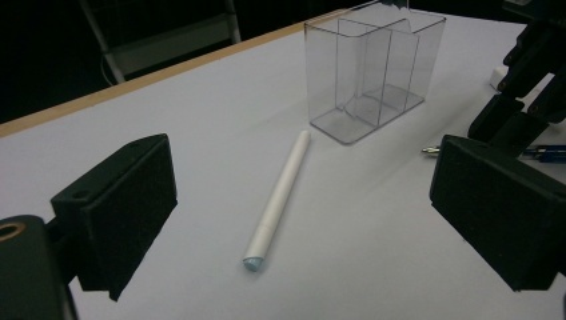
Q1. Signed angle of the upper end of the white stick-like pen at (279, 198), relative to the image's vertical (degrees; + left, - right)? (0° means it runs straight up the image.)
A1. -23

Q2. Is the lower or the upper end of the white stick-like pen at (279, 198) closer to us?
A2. the lower end

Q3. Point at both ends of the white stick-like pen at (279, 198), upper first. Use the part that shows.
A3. (307, 131) and (249, 269)

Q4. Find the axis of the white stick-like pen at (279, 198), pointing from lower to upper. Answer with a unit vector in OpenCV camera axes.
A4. [0.30, -0.65, 0.70]

